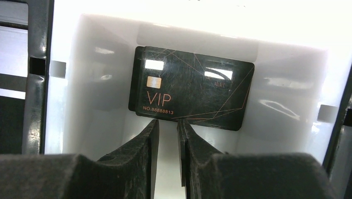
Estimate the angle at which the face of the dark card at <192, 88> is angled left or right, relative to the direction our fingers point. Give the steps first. Normal (right, down, forward): x=-0.05, y=0.17, z=-0.98
Fingers: x=-0.01, y=-0.76, z=0.64
Result: left by 4°
